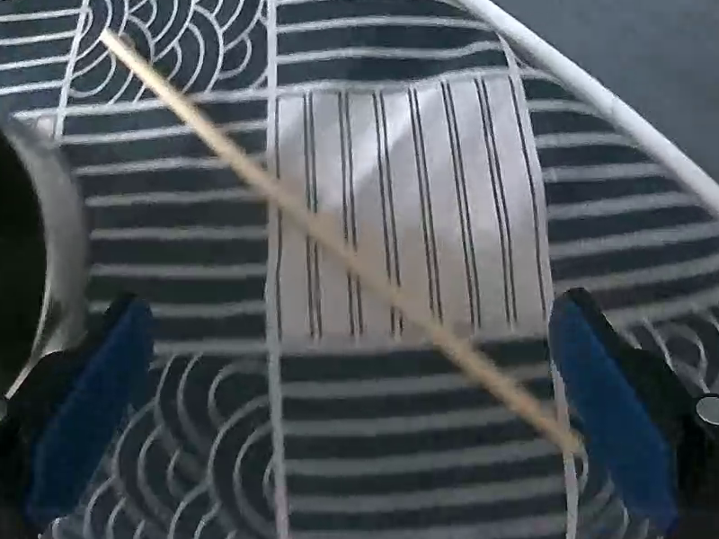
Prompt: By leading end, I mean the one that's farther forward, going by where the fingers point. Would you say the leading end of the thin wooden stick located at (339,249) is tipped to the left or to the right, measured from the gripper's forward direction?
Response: Left

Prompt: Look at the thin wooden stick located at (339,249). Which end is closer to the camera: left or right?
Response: Right

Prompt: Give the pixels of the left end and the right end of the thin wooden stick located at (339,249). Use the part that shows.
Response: (103,31) and (585,451)

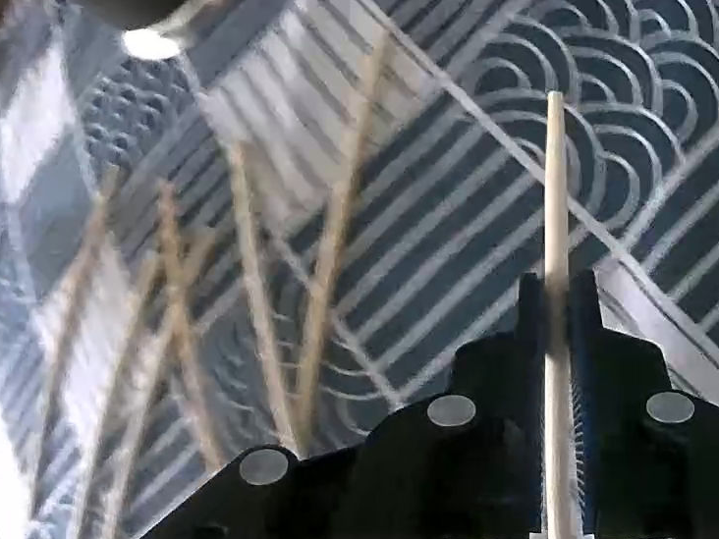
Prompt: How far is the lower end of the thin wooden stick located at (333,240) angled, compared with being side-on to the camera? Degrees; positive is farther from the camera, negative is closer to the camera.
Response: -6

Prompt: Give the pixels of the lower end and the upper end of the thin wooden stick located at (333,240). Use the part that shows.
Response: (297,453) and (386,29)

